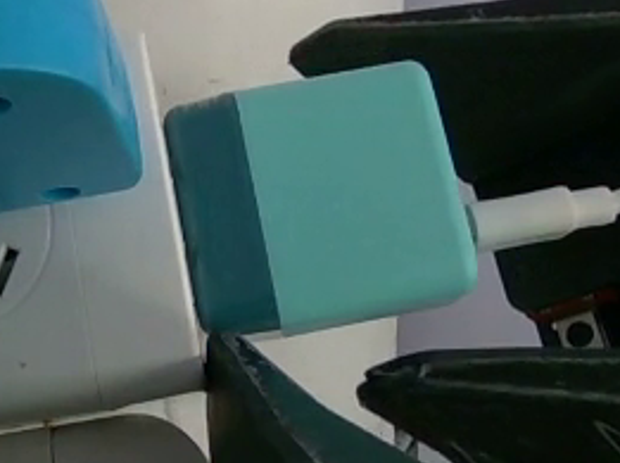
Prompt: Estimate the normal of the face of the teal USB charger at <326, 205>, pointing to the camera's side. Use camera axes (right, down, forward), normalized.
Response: [0.15, -0.22, -0.96]

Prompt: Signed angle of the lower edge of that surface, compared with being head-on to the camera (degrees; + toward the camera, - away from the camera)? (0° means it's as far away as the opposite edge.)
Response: 15

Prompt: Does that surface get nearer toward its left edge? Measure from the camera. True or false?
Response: true

